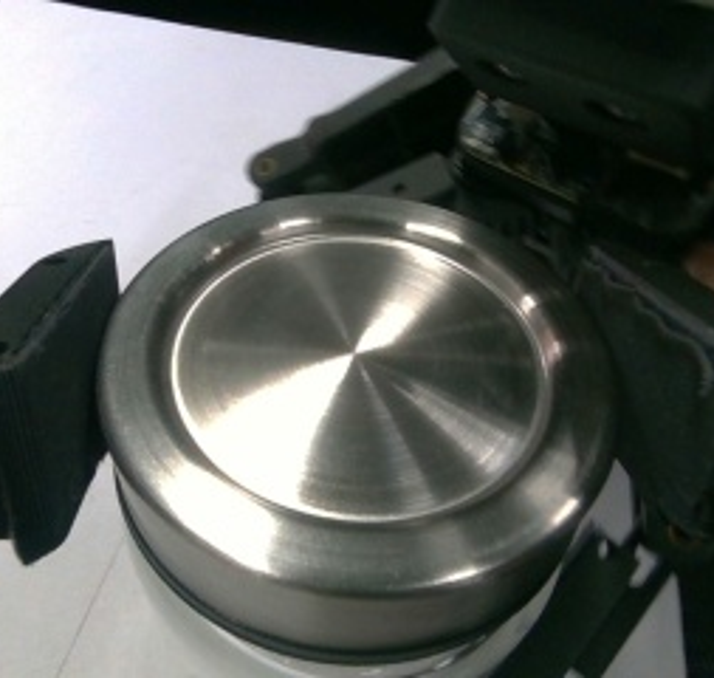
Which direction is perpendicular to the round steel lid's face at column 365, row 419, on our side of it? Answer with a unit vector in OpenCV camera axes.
(0.09, -0.58, -0.81)
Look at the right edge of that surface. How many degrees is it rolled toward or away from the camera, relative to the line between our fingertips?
1° away from the camera.
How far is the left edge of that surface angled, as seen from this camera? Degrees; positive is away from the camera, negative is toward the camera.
-7
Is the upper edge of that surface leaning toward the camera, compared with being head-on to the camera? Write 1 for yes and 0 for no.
0
